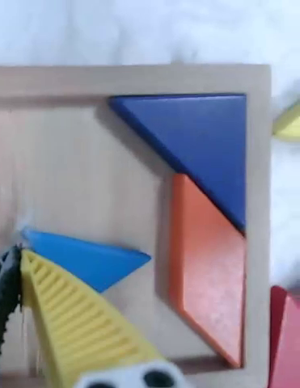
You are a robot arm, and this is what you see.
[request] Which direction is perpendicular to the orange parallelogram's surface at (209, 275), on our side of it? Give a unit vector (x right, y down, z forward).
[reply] (0.39, 0.15, -0.91)
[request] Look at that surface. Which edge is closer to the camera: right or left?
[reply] Left.
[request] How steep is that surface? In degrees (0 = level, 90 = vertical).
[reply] 1°.
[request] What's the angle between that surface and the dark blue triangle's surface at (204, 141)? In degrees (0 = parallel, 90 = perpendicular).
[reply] 2°.
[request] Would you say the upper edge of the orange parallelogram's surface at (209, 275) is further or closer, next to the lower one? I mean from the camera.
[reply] Closer.
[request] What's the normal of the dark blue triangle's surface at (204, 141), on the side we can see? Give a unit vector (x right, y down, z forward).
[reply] (0.36, 0.13, -0.92)
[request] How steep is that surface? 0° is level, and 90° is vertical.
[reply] 2°.
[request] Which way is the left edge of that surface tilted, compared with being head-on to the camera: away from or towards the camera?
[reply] Towards.
